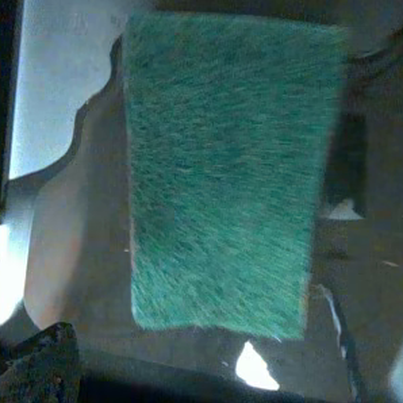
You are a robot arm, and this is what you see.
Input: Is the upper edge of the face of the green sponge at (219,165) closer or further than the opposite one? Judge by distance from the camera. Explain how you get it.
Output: Normal (right, down, forward): (-0.13, 0.32, -0.94)
Result: Closer
